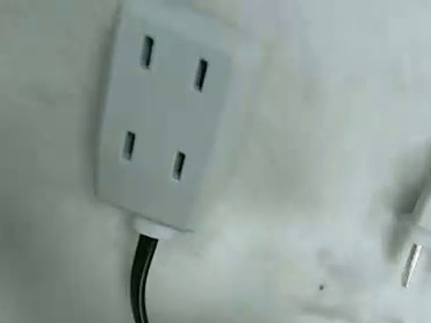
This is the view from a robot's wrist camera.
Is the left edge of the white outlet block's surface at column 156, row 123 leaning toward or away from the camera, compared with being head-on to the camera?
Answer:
Away from the camera.
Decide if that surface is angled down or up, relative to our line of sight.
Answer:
Down.
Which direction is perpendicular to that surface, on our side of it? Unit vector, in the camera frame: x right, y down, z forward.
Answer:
(-0.29, 0.28, -0.91)
